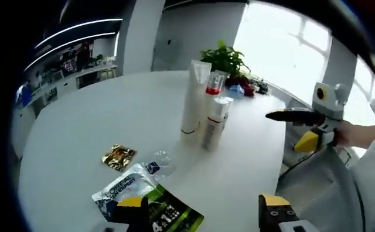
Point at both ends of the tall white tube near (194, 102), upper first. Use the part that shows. (202, 61) and (187, 143)
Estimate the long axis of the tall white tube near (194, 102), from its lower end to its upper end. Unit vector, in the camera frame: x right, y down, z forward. x=0.12, y=-0.87, z=-0.47
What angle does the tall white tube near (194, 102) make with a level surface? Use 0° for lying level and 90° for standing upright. 88°
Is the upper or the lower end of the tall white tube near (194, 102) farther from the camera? Lower
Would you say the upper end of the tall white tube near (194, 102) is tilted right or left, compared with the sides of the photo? Right
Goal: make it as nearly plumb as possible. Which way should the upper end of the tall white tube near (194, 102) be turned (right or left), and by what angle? Turn it 1° right
